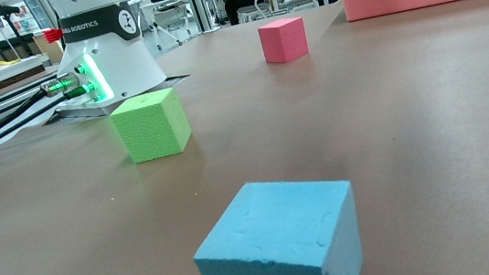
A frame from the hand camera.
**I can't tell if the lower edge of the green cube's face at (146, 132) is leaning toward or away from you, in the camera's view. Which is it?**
Away.

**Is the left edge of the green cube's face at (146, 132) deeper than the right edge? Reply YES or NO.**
YES

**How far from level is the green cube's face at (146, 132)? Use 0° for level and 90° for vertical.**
89°.

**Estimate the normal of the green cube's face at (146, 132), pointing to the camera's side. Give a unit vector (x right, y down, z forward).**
(-0.08, 0.38, -0.92)

